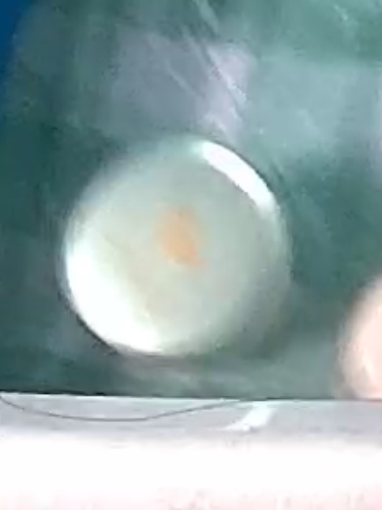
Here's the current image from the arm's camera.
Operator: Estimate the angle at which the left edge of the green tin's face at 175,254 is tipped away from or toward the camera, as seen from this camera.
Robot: 6° away
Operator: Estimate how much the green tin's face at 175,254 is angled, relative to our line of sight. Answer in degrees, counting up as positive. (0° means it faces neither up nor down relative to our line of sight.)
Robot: 7
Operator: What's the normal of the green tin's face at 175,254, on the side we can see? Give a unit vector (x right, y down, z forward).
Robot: x=-0.09, y=-0.12, z=-0.99
